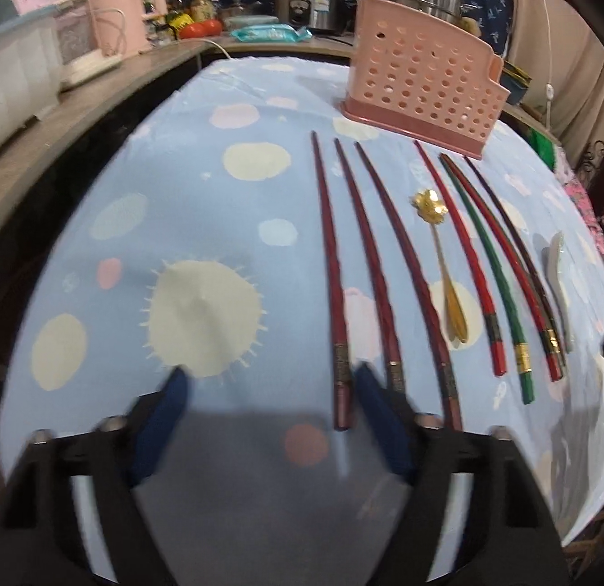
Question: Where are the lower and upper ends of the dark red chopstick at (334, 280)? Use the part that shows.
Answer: (342, 430) and (312, 131)

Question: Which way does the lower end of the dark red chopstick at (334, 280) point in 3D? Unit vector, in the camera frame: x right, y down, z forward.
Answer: [0.02, 0.87, -0.49]

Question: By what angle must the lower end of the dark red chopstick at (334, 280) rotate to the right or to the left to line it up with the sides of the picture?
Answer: turn it 6° left

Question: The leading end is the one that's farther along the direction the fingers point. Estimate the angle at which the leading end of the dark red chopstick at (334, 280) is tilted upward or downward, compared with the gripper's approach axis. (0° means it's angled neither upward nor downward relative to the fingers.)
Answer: 46° up

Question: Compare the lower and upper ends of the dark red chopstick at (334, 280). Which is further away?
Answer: upper

